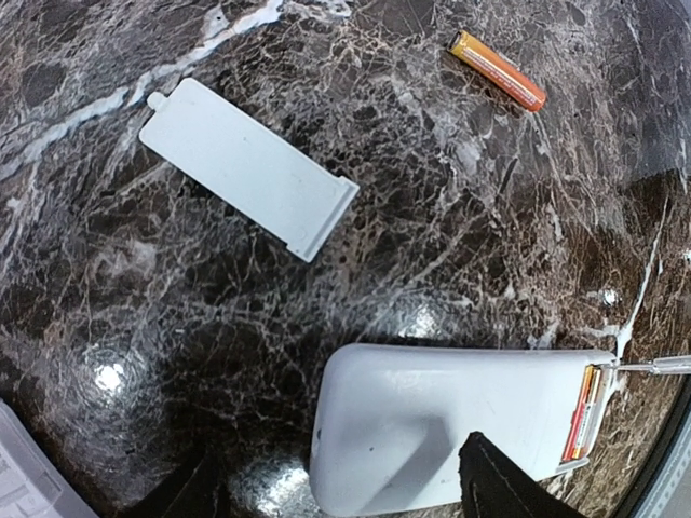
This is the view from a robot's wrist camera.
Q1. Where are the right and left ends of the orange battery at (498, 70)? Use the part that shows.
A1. (542, 106) and (453, 38)

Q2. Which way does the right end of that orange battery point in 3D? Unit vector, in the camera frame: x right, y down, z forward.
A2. x=0.87, y=0.41, z=0.26

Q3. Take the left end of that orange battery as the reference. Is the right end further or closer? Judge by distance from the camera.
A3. further

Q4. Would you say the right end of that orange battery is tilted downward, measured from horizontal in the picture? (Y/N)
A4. Y

